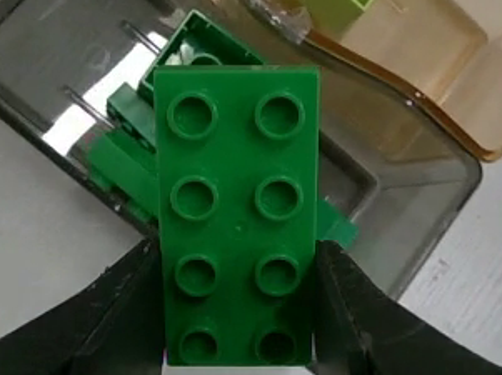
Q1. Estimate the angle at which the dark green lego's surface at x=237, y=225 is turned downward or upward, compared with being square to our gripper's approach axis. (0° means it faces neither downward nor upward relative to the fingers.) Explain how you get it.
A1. Normal (right, down, forward): x=0.02, y=0.24, z=-0.97
Fingers: x=0.01, y=-0.78, z=0.62
Result: 38 degrees upward.

